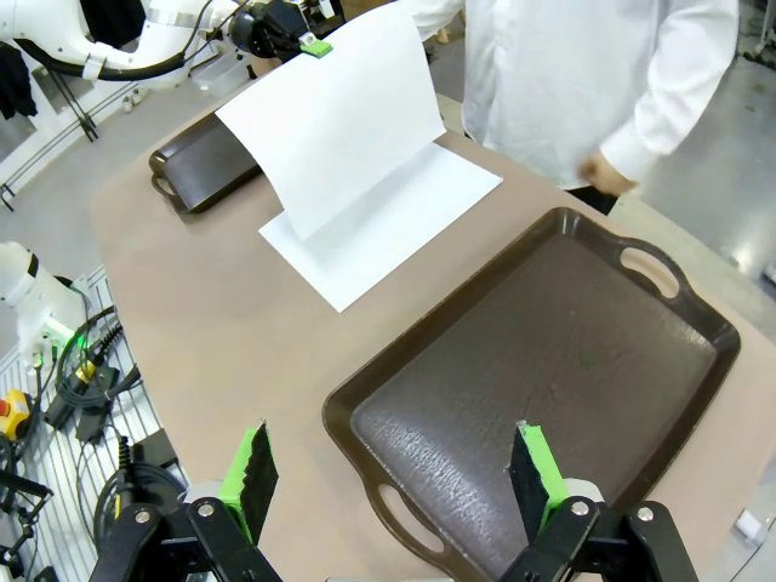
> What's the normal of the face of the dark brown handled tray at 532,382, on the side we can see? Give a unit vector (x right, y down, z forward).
(-0.19, -0.56, -0.81)
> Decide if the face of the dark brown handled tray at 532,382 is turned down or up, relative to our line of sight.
up
